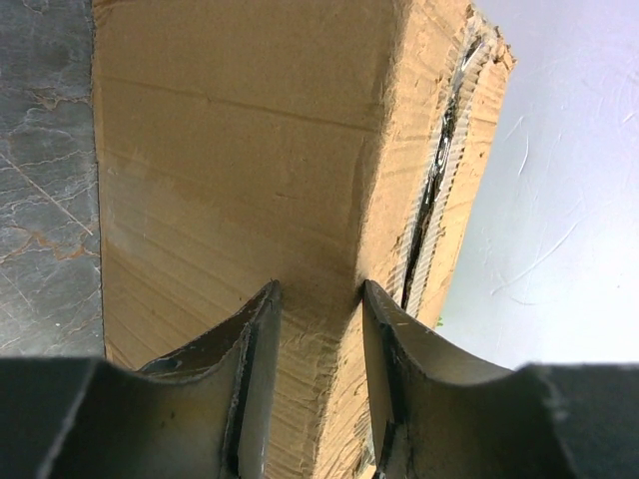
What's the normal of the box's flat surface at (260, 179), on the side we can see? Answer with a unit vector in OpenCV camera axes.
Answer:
[-0.58, 0.22, -0.79]
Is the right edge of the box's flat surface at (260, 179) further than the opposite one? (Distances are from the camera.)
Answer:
nope
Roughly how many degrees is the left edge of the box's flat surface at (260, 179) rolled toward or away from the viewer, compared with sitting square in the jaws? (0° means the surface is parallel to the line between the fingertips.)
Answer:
away by 34 degrees
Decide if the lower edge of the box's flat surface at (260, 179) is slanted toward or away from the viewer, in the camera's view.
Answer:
away
